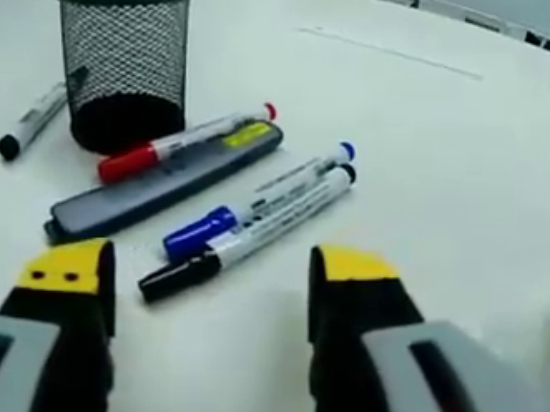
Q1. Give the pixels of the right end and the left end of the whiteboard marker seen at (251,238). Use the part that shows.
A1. (355,171) and (141,293)

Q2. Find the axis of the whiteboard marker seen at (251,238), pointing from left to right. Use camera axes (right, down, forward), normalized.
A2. x=0.69, y=-0.39, z=0.61

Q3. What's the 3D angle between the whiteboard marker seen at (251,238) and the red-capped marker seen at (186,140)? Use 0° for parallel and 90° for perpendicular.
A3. 3°

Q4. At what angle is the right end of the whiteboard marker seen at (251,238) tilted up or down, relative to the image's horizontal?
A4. Up by 30°

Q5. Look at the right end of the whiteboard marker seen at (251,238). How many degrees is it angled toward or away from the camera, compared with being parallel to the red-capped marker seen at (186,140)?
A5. Away by 2°

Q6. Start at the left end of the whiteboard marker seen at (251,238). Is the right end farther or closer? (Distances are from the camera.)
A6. Farther

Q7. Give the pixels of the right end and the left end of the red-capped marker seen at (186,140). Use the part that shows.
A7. (273,105) and (98,173)

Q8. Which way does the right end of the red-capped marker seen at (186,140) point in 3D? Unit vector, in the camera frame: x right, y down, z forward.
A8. x=0.67, y=-0.45, z=0.59

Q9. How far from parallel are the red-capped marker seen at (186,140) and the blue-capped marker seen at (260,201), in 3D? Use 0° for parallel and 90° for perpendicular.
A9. 2°

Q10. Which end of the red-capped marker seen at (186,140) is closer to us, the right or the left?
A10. Left

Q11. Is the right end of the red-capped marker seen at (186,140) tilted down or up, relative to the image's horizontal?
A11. Up

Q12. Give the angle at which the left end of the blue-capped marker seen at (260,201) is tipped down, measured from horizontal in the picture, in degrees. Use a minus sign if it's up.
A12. 29

